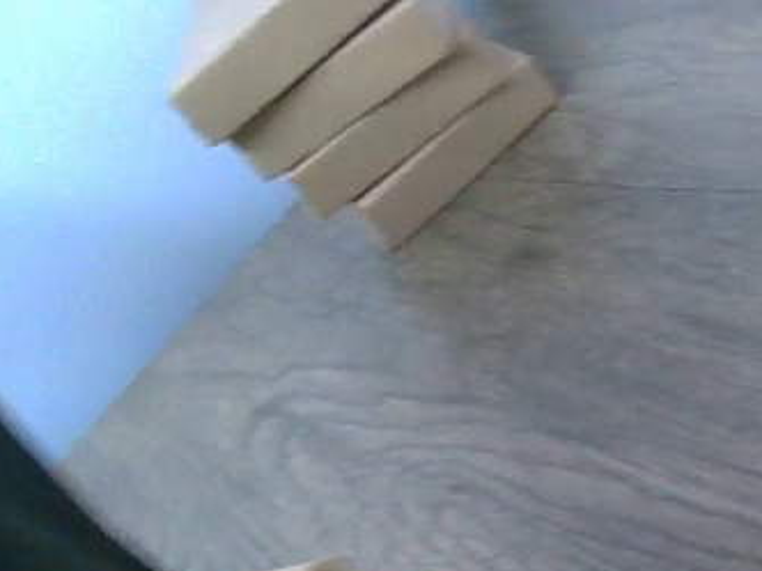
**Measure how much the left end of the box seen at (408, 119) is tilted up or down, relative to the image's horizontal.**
38° down.

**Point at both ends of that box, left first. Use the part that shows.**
(305, 200) and (514, 38)

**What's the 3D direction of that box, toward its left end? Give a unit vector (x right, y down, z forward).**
[-0.78, 0.60, 0.19]

